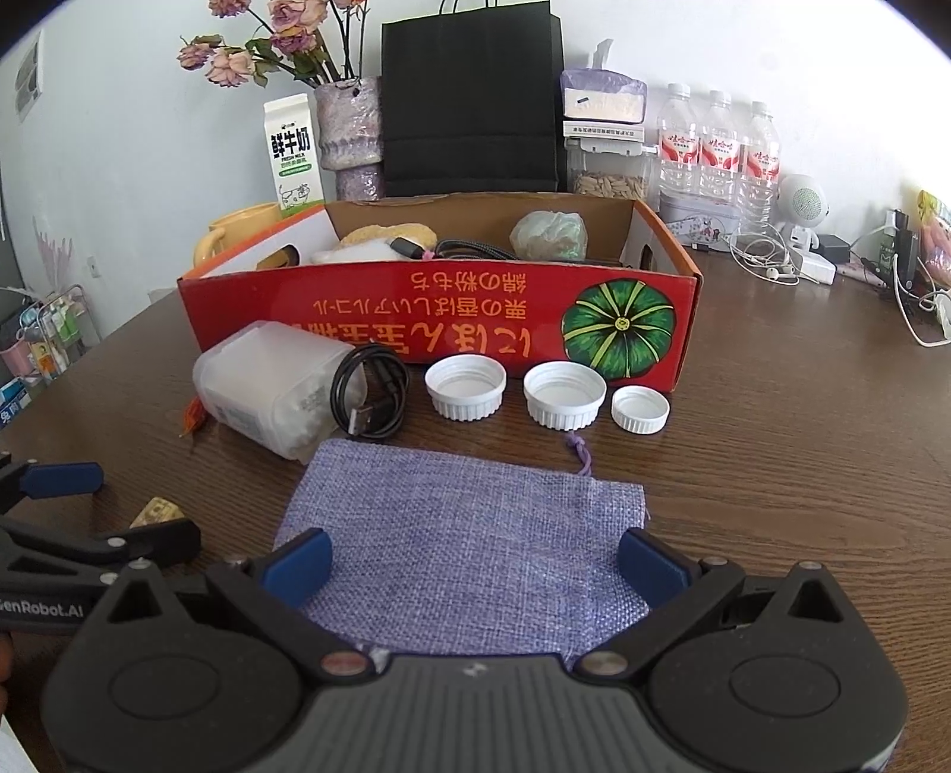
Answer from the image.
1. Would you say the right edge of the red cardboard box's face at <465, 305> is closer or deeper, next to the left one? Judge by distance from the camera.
closer
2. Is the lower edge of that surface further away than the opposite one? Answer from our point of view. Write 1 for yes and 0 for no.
1
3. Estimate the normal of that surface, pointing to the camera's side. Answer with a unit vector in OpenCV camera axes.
[-0.19, 0.60, -0.78]
